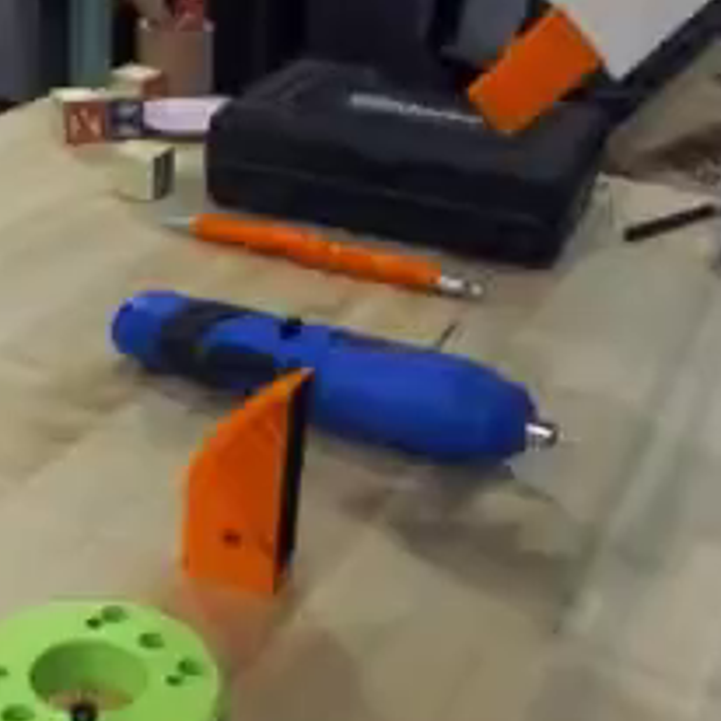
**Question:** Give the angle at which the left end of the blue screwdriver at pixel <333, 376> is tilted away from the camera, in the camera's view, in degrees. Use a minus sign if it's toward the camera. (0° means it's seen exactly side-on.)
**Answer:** 24

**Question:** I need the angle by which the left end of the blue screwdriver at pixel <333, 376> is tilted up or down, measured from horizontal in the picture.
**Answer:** 17 degrees up

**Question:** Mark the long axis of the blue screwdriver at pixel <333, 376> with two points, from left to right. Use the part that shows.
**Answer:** <117, 308> and <552, 445>

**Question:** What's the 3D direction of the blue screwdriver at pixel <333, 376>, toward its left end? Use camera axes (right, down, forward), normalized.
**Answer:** [-0.88, -0.28, 0.38]

